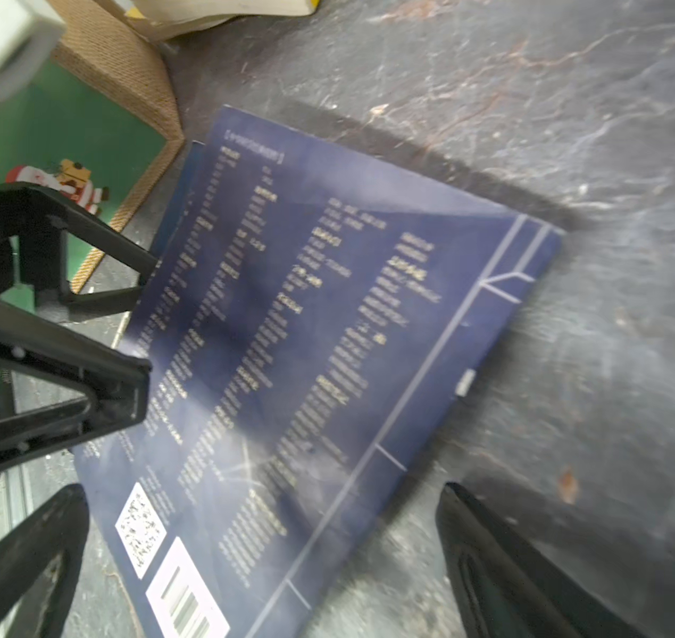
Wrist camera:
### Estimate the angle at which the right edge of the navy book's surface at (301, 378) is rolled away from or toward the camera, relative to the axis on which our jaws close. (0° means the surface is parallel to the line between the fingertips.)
36 degrees toward the camera.

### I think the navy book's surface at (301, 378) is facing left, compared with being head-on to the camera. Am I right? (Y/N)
Y

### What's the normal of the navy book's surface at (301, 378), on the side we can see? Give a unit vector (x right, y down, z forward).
(-0.43, -0.13, -0.90)

